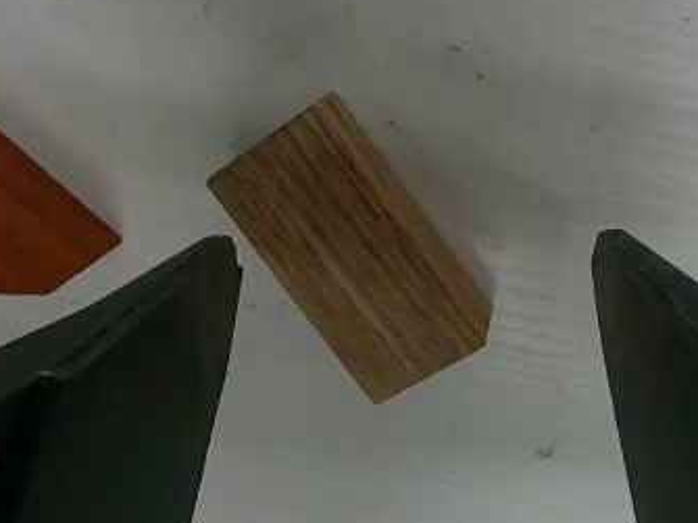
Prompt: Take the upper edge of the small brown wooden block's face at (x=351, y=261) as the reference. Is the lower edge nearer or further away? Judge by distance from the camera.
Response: further away

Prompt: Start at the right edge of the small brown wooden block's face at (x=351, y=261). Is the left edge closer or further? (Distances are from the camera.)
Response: further

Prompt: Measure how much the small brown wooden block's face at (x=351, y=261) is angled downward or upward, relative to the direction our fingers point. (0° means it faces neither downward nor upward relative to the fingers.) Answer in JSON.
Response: {"direction": "up", "degrees": 34}

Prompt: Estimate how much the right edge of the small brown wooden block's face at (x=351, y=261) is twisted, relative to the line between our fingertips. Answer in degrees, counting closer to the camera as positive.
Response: 9

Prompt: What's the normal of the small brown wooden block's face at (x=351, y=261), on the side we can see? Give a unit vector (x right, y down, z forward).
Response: [-0.26, 0.40, -0.88]

